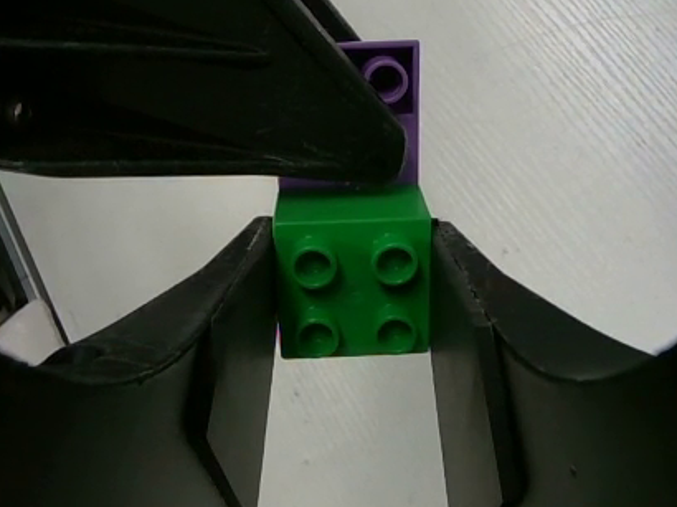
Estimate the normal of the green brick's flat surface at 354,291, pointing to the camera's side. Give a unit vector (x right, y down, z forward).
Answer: [-0.02, 0.36, -0.93]
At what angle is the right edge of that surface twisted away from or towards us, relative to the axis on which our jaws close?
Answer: Away by 1 degree
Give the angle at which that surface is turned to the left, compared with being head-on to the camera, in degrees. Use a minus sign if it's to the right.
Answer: 0
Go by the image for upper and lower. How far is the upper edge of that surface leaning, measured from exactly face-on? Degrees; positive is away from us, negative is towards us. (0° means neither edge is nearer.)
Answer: -24
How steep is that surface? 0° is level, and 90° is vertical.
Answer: 30 degrees
